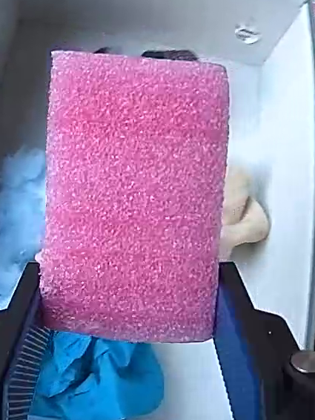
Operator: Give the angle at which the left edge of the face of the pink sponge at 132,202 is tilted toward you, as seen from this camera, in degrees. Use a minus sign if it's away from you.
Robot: 3
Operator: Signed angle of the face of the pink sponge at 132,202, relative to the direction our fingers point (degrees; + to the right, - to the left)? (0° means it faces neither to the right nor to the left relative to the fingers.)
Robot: 2
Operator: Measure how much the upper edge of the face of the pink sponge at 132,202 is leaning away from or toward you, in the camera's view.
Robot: toward by 7°
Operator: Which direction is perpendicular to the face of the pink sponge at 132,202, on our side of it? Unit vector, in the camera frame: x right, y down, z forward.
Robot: (0.11, 0.14, -0.98)
